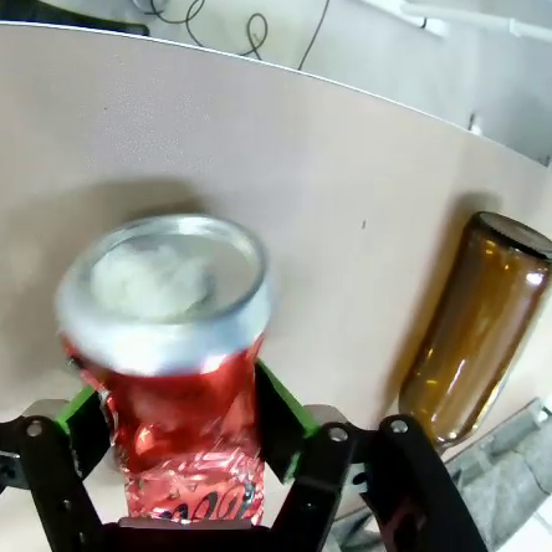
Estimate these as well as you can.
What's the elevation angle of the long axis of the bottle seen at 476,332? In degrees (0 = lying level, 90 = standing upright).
0 degrees.
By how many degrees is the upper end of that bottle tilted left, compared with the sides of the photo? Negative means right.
-23
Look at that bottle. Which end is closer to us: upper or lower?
Upper.
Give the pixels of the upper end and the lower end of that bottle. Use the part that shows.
517,221 and 423,438
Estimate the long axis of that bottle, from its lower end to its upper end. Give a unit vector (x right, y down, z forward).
[0.15, -0.87, -0.47]
